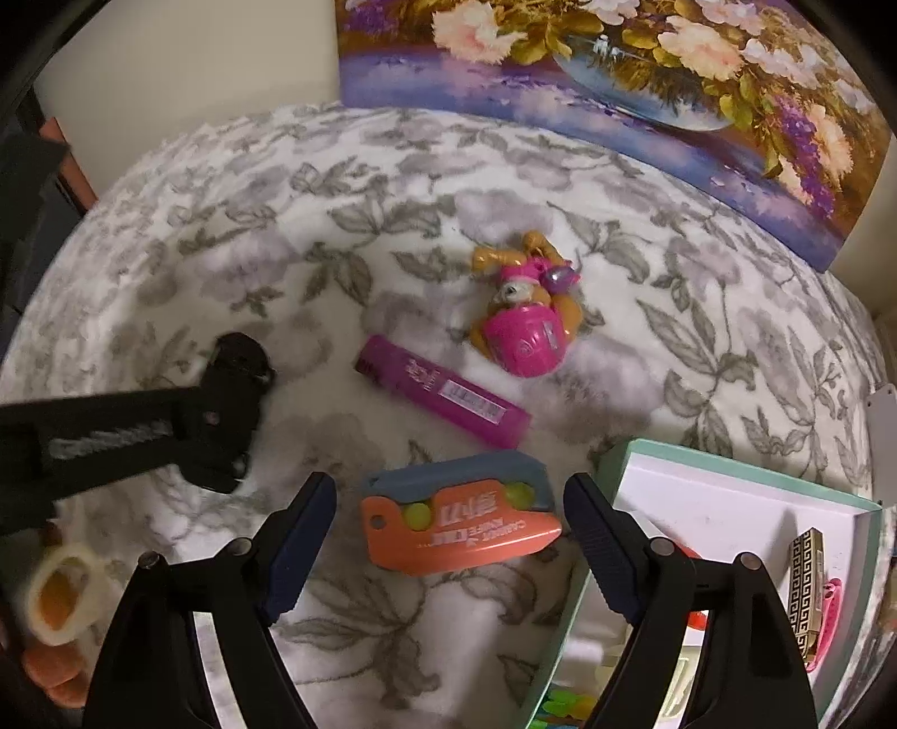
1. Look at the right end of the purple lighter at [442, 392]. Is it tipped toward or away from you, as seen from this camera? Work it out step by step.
Ends: right [523, 435]; left [361, 349]
Axis, left to right (right, down, forward): [0.87, 0.44, -0.22]
Result: Toward.
